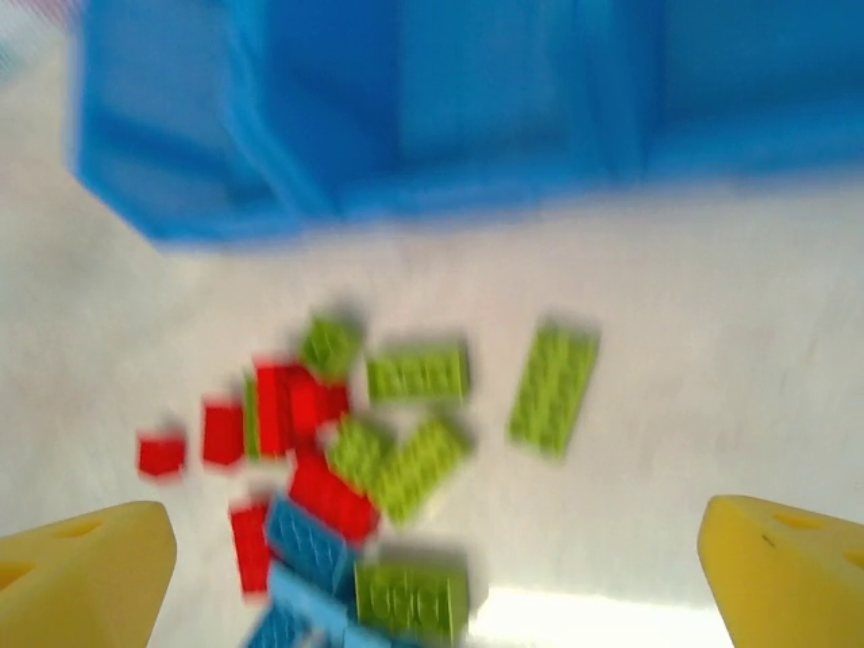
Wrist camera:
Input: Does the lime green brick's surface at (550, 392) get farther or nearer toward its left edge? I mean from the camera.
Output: farther
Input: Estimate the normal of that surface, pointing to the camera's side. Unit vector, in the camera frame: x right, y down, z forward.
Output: x=-0.49, y=-0.05, z=-0.87
